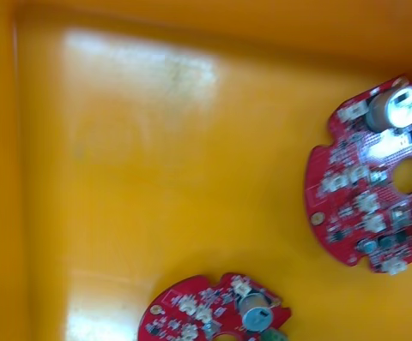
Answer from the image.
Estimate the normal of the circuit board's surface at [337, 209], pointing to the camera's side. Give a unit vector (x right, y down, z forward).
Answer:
x=0.08, y=0.05, z=-1.00
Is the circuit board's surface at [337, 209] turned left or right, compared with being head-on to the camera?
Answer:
right
